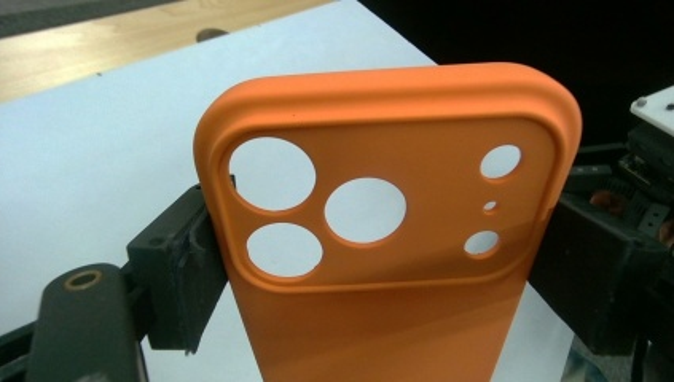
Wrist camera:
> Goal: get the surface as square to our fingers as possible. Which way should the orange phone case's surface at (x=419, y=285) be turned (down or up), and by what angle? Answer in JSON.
{"turn": "up", "degrees": 11}
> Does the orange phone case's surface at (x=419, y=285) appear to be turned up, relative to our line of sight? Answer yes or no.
No
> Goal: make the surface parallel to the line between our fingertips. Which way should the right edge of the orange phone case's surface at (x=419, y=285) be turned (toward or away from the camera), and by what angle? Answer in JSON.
{"turn": "none", "degrees": 0}
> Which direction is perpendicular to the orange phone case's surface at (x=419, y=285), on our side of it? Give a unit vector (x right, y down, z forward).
[0.00, 0.48, -0.88]
